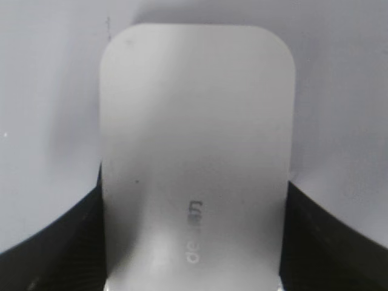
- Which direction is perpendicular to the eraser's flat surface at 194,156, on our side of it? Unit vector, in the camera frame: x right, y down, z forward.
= x=0.00, y=0.16, z=-0.99
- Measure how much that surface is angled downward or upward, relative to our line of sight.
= 12° down
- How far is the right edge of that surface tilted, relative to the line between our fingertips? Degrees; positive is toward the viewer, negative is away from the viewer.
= 1
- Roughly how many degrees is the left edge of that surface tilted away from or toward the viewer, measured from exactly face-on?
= 0°
